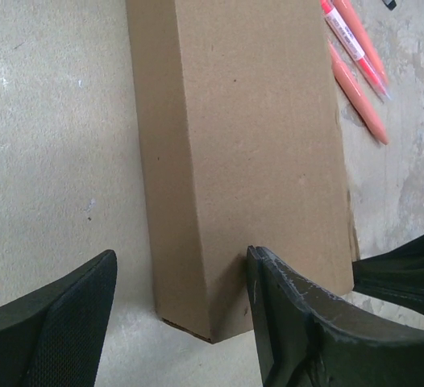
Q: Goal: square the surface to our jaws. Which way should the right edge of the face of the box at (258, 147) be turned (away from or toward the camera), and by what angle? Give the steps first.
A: Normal (right, down, forward): x=0.52, y=-0.07, z=-0.85
Line between the fingertips: x=1.00, y=0.01, z=0.03
Result: Turn it 29 deg toward the camera
